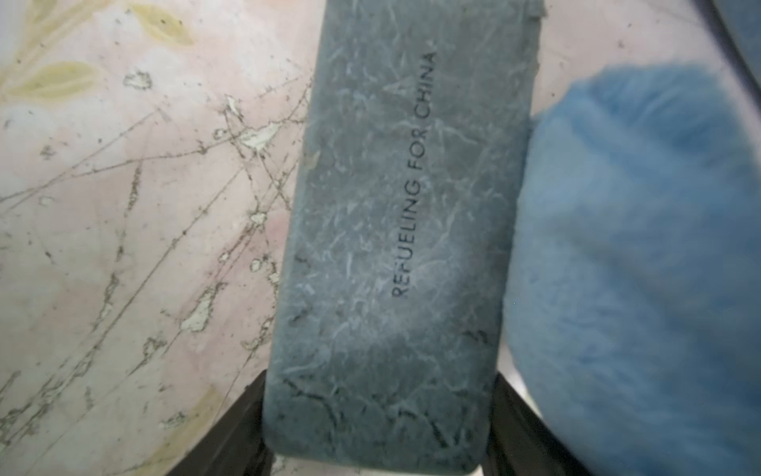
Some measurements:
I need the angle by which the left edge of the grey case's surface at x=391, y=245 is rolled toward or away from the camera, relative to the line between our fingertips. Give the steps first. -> Normal (right, down, forward): [0.10, -0.02, -0.99]
Line between the fingertips: [1.00, 0.00, 0.02]
Result: Toward by 5 deg
